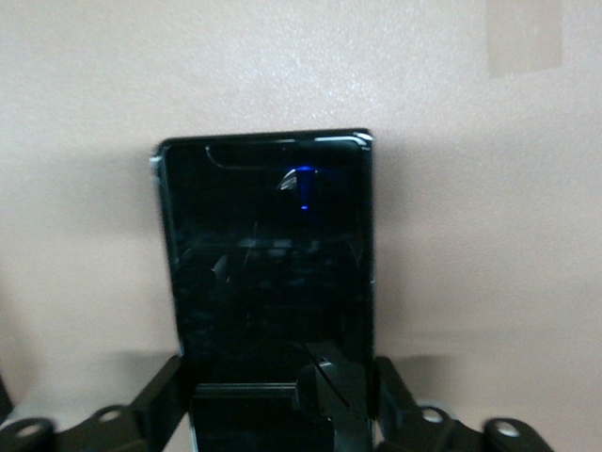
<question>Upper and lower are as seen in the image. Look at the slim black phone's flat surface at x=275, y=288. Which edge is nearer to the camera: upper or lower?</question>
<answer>Upper.</answer>
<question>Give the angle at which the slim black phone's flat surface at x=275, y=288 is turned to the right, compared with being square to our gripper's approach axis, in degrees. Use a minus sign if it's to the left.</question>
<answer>-2</answer>
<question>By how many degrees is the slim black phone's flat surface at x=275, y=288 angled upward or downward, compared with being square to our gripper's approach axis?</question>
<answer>Down by 10°.</answer>
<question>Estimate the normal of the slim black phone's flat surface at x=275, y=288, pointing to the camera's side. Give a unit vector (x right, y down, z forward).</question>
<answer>(-0.04, 0.25, -0.97)</answer>
